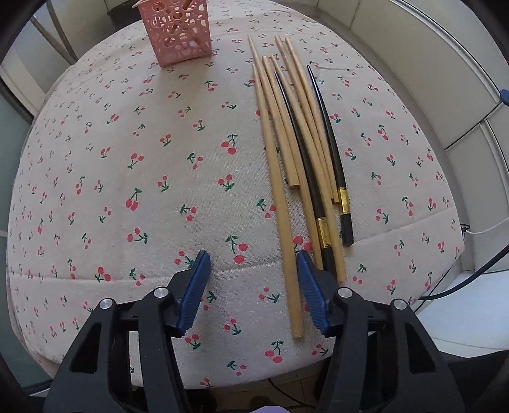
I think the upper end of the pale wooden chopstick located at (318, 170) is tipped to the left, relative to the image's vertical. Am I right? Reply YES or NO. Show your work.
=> Ends: upper (277, 64); lower (342, 281)
Result: YES
